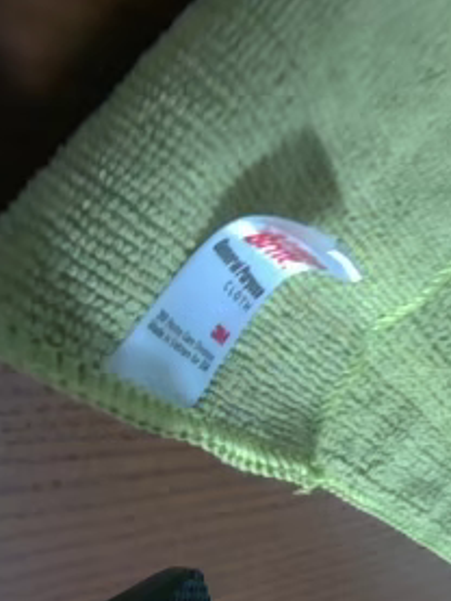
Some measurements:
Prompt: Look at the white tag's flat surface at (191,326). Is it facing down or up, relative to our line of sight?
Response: down

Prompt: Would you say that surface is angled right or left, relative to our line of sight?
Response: right

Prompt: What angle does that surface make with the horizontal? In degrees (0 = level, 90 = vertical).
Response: 7°

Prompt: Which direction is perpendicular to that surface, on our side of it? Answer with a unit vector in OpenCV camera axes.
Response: (0.53, 0.47, -0.71)

